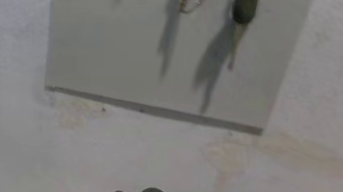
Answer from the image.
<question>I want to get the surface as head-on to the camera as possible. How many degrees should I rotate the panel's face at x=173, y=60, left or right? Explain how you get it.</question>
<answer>Normal (right, down, forward): [-0.18, 0.13, -0.97]
Result: Turn it 10° right.</answer>
